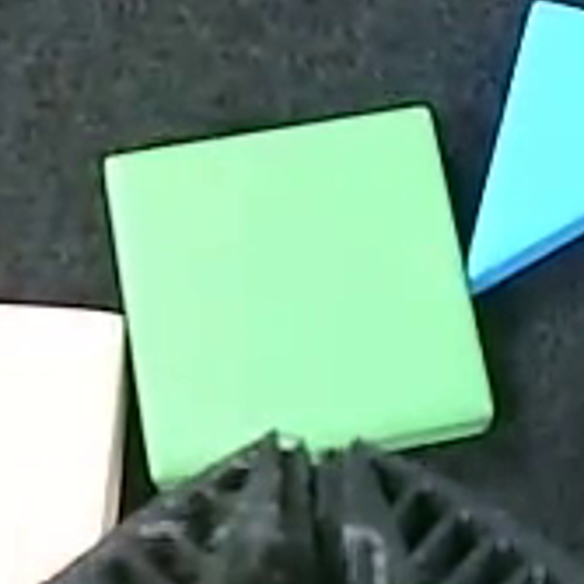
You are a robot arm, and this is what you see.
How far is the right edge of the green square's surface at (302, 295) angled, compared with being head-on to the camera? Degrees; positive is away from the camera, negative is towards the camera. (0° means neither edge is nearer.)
-3
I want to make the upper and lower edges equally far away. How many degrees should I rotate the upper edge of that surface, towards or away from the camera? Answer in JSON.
{"turn": "towards", "degrees": 16}
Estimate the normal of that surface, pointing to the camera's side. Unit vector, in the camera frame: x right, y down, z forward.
x=-0.05, y=-0.28, z=-0.96
